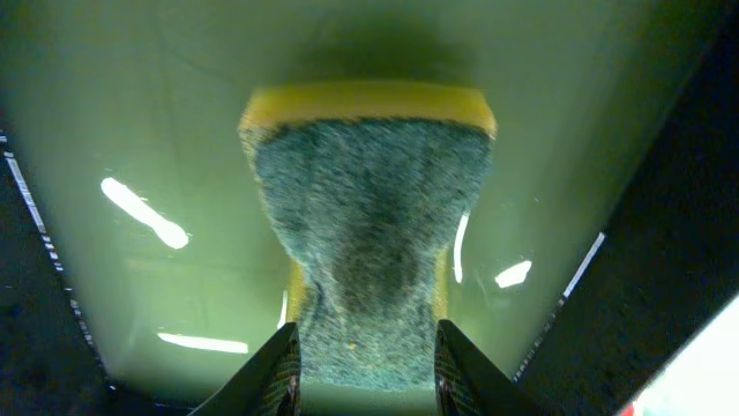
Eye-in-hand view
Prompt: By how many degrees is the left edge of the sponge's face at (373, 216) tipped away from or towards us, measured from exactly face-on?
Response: 1 degree away.

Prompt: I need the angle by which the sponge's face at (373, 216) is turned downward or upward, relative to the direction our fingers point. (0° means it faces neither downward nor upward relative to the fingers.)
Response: 6 degrees down.

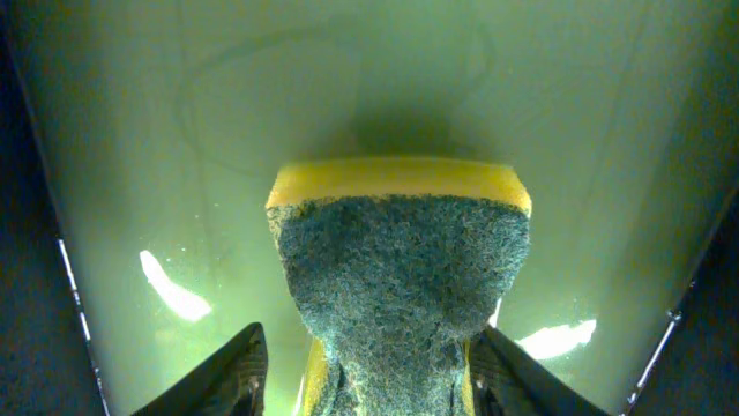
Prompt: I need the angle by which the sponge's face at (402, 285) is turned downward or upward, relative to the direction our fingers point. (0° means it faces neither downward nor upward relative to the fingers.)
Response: 1 degree up.

